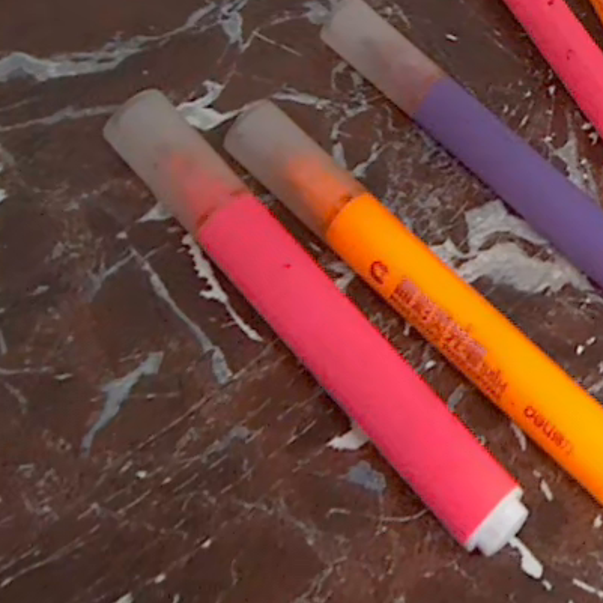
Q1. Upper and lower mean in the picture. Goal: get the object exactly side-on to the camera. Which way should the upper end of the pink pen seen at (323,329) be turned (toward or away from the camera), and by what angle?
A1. turn it 21 deg toward the camera

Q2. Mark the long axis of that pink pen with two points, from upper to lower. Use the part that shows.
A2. (124,104) and (510,540)

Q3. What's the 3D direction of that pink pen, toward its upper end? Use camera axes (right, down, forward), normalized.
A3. [-0.61, -0.70, 0.36]

